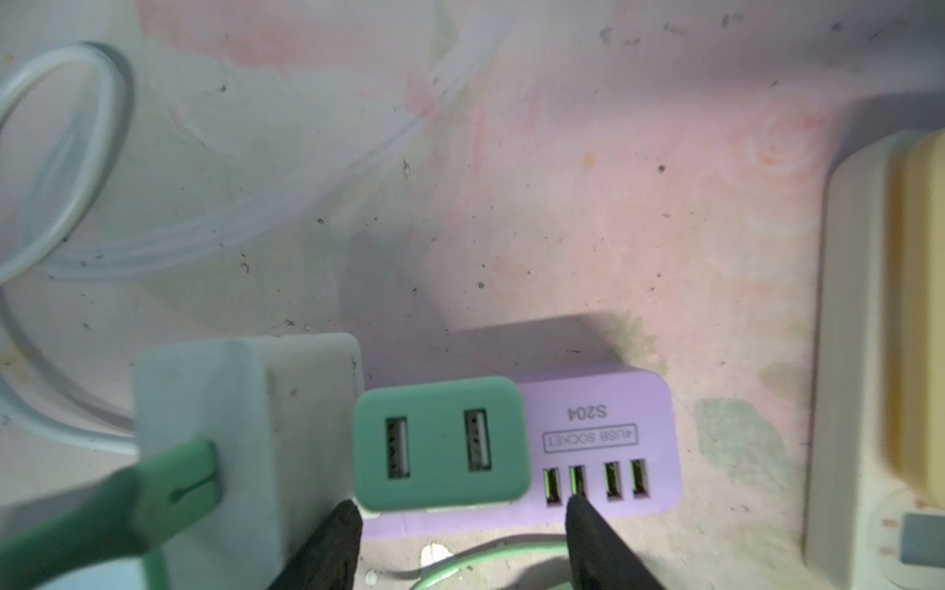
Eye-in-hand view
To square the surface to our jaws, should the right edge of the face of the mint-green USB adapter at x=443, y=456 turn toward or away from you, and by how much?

Turn it away from me by 2 degrees.

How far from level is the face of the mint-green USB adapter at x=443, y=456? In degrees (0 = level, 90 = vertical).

7 degrees.

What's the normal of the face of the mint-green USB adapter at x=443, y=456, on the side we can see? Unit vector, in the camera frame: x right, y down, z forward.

[0.00, -0.19, -0.98]

